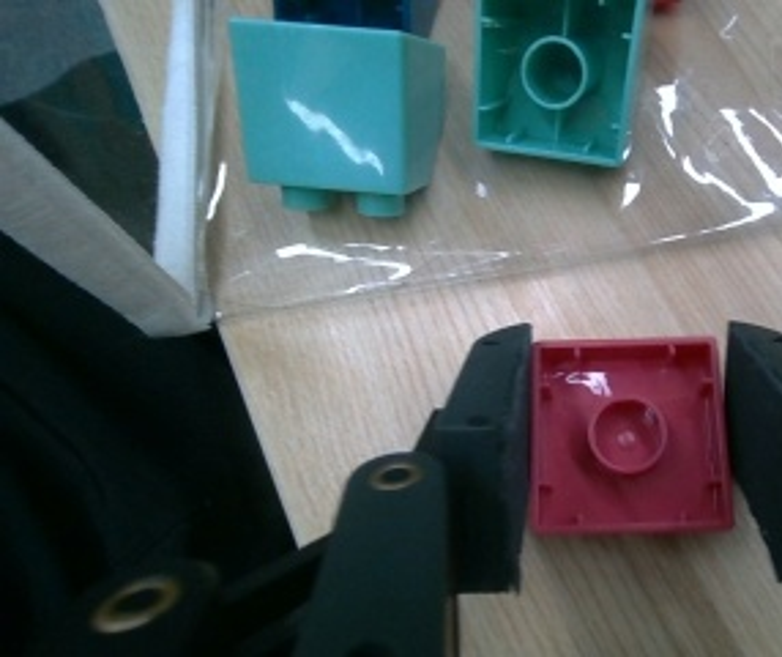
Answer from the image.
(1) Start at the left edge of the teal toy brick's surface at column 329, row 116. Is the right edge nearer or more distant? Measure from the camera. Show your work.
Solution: Normal (right, down, forward): (-0.32, 0.38, -0.87)
Result: Nearer.
